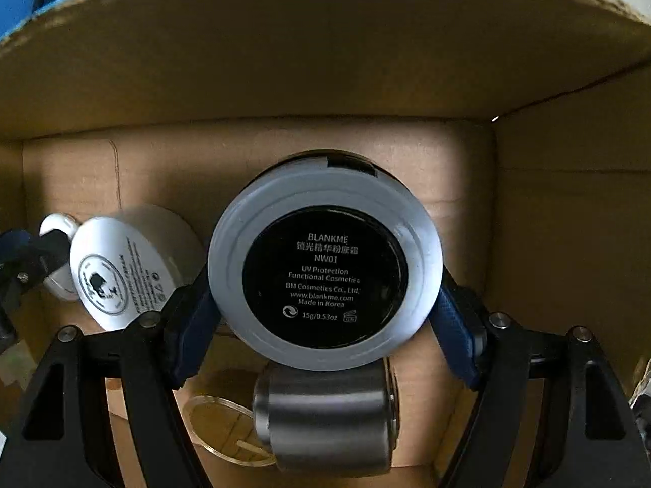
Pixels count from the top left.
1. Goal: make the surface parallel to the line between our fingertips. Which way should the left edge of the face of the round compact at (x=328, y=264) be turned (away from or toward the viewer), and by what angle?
Turn it 1 degree toward the viewer.
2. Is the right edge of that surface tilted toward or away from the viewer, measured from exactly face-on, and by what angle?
0 degrees.
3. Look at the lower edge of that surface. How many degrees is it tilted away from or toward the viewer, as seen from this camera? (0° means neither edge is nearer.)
23 degrees away from the viewer.
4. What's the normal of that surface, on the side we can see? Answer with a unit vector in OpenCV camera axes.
(-0.02, 0.34, -0.94)
